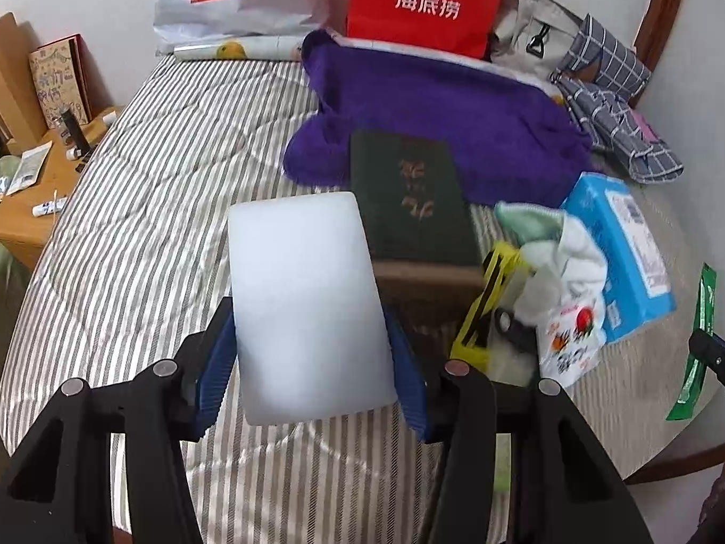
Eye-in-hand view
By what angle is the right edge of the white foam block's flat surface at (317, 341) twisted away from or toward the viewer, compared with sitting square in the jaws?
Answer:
2° away from the viewer.
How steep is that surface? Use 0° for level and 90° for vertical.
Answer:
21°.
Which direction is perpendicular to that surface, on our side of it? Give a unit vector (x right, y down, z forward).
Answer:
(0.21, -0.10, -0.97)
